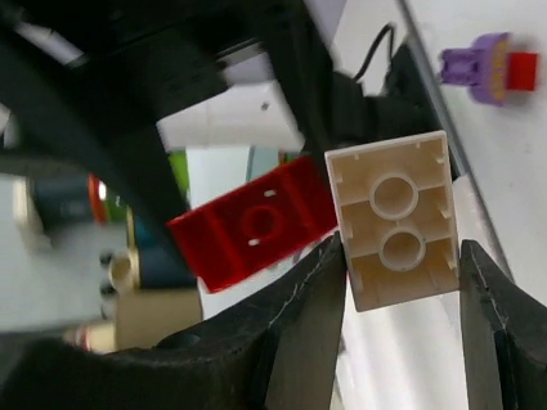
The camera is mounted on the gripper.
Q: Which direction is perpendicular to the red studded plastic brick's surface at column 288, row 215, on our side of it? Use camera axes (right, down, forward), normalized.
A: x=-0.02, y=0.14, z=-0.99
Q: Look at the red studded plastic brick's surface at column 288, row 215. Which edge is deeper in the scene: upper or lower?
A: the lower edge
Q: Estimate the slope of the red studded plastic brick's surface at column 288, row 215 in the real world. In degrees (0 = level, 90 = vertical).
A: 78 degrees
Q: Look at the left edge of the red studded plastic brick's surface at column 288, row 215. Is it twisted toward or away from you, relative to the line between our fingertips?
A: toward me
